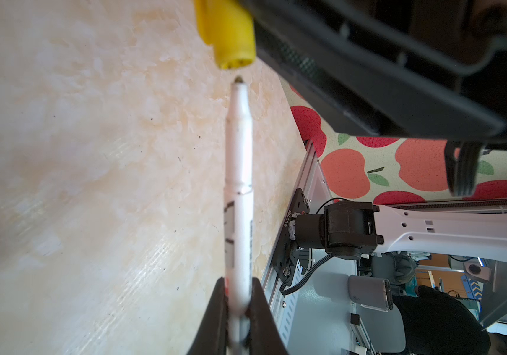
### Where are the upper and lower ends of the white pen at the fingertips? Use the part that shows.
column 240, row 76 and column 237, row 353

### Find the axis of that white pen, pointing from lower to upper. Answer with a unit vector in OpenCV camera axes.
(0.03, -0.97, -0.23)

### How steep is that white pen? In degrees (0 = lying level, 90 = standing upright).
17 degrees

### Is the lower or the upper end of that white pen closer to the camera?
the upper end

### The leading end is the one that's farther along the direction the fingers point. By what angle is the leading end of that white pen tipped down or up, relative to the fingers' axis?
76 degrees up

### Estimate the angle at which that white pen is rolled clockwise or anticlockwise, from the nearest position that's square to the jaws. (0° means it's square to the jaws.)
0 degrees

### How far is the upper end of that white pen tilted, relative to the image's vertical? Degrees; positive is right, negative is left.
1

